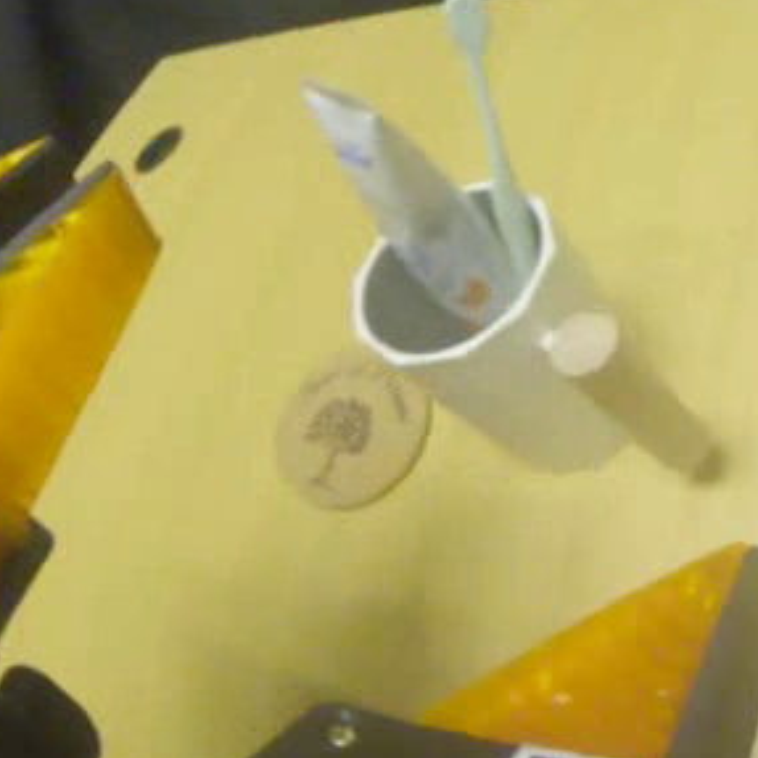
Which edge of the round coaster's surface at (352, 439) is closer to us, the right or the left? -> The right edge.
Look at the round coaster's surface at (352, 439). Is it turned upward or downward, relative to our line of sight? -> Upward.
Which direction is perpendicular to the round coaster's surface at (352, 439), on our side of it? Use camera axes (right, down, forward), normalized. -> [-0.57, -0.46, -0.68]
